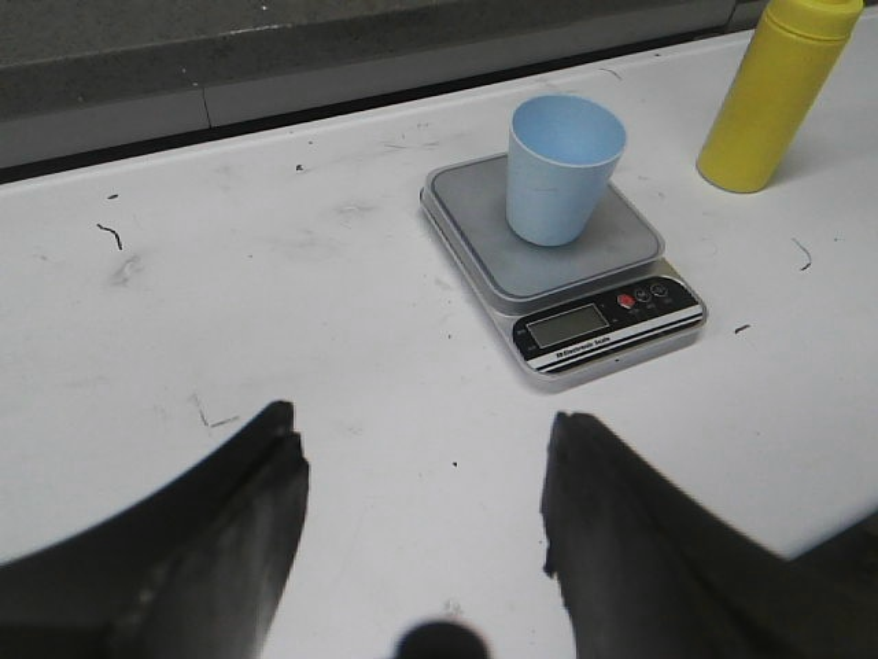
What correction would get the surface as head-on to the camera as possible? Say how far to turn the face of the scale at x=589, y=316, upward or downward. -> Turn it down by 35 deg
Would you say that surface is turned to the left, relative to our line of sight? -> Nope
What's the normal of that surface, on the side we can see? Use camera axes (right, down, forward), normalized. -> [0.12, -0.53, -0.84]
